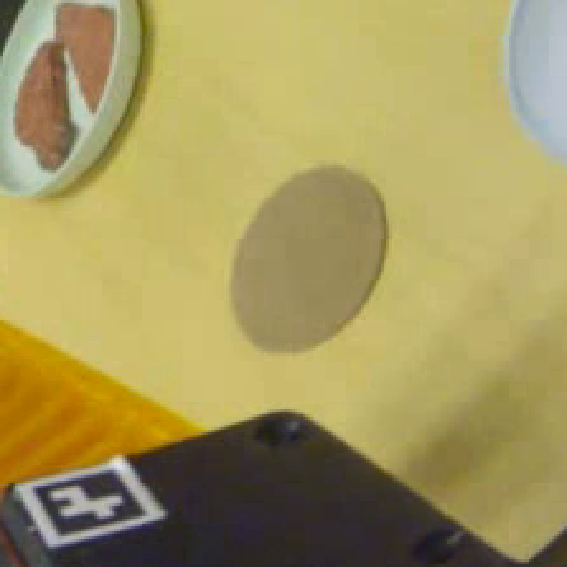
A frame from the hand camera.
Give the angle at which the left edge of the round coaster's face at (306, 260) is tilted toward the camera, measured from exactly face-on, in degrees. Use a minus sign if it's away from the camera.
-47

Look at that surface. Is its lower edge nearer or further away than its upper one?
nearer

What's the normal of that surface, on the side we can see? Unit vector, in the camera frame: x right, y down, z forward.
[-0.74, -0.15, -0.66]

